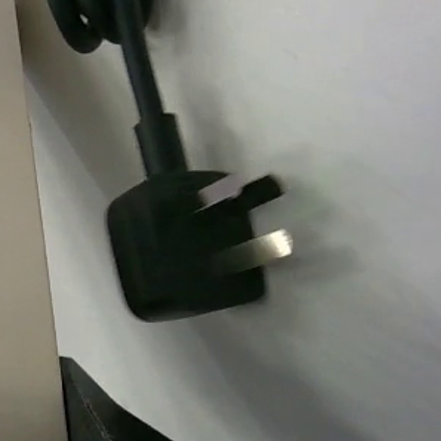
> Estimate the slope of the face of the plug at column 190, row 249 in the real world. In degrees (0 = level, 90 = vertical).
75°
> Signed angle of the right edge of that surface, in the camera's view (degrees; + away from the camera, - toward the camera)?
24
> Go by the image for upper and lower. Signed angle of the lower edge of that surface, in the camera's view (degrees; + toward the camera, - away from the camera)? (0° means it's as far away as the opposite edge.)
6
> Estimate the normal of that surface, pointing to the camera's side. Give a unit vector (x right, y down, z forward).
(0.45, -0.13, -0.88)
